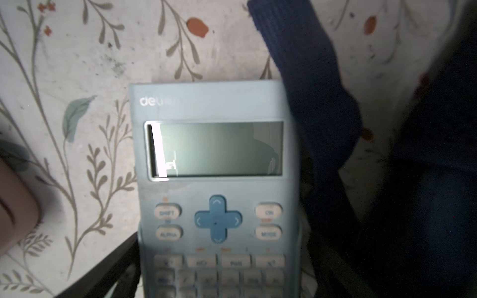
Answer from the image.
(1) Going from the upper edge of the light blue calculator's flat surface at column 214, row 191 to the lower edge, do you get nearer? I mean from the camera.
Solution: no
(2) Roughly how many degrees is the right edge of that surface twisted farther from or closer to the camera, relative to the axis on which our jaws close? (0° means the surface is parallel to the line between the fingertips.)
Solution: 2 deg closer
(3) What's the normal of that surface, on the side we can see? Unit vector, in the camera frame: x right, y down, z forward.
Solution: [0.02, 0.15, -0.99]
